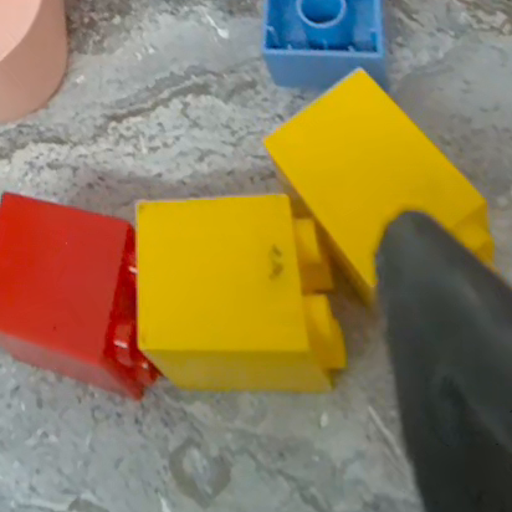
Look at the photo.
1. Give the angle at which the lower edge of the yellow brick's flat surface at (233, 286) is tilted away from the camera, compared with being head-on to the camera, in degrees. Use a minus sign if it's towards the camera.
-16
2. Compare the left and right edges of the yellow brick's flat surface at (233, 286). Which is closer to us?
The right edge.
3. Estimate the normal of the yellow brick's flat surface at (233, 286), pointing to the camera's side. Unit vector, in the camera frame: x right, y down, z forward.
[-0.21, -0.30, -0.93]
